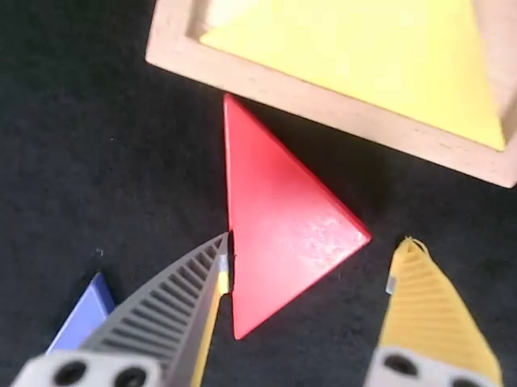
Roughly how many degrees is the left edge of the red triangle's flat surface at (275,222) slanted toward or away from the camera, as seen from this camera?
2° away from the camera
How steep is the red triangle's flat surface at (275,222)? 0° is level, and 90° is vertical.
4°
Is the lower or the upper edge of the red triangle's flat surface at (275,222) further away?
the lower edge
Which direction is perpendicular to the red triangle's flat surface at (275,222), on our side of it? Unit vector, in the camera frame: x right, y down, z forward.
(-0.08, 0.40, -0.91)
